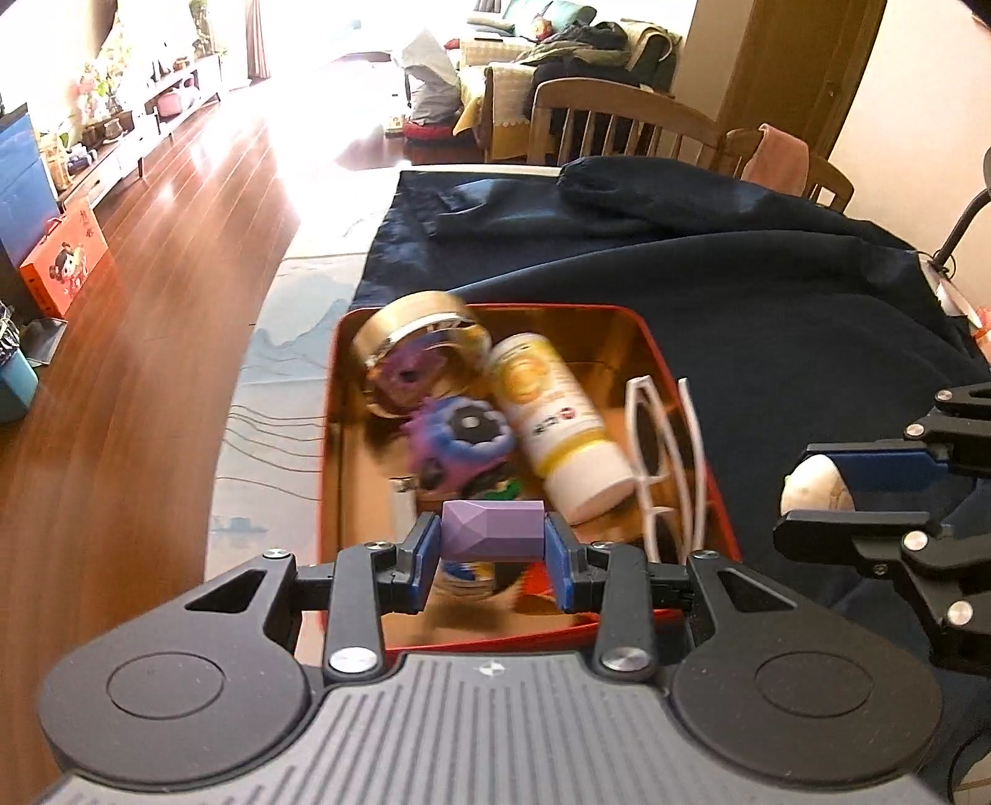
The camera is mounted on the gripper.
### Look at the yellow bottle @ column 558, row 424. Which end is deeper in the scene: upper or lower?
Upper.

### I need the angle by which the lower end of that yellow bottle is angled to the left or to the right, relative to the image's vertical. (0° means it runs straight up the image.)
Right by 27 degrees.

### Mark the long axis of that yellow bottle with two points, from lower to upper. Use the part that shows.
column 603, row 514 and column 510, row 335

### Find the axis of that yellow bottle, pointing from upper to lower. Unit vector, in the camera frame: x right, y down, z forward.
(0.37, 0.80, -0.48)

